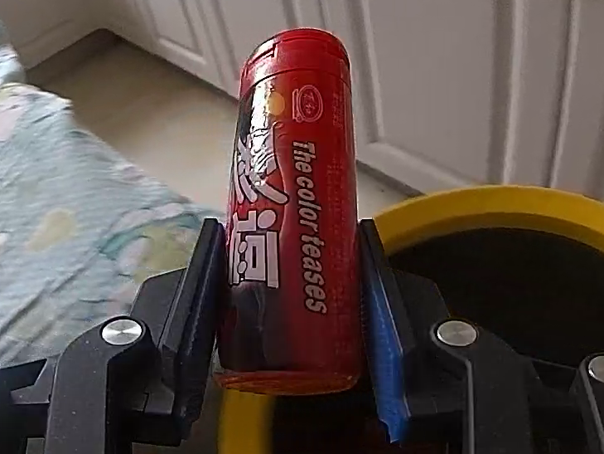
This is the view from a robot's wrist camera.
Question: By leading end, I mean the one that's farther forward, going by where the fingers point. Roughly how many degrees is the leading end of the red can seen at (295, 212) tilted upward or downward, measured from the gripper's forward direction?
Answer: Upward by 38°

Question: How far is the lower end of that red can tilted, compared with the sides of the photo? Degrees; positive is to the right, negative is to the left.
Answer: -1

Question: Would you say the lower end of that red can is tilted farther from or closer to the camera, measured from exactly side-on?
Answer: Closer to the camera

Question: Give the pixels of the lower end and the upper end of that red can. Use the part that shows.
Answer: (292, 394) and (298, 29)

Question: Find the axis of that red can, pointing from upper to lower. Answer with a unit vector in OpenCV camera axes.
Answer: x=-0.01, y=0.91, z=-0.41

